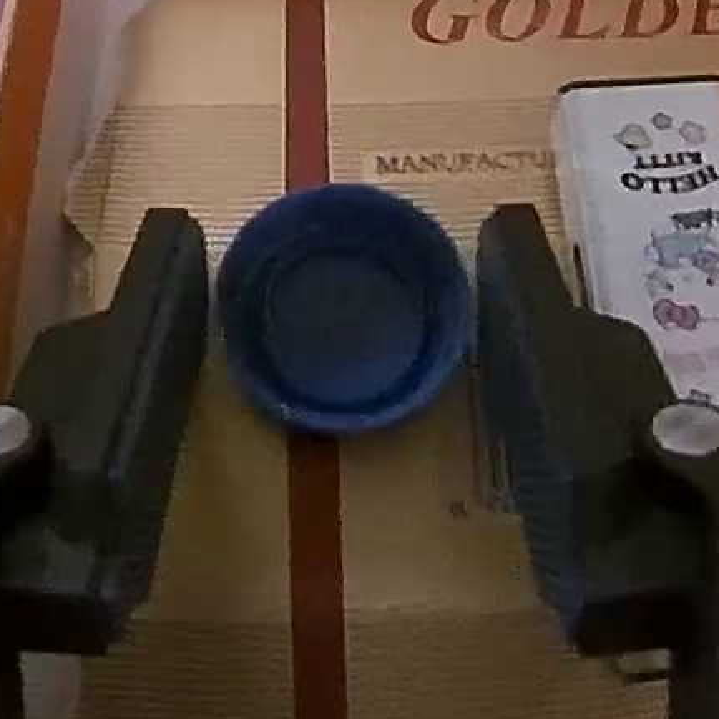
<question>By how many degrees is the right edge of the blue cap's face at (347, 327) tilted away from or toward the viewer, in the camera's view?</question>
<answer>1° toward</answer>
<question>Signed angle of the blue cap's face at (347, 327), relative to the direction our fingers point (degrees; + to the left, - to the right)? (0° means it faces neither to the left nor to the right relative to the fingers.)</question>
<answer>2</answer>
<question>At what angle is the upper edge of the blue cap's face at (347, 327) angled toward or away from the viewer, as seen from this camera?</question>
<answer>4° toward</answer>
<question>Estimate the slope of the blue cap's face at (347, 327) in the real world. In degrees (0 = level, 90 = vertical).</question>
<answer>26°</answer>
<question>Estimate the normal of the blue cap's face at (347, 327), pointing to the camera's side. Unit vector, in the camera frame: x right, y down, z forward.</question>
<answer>x=-0.01, y=0.10, z=-1.00</answer>
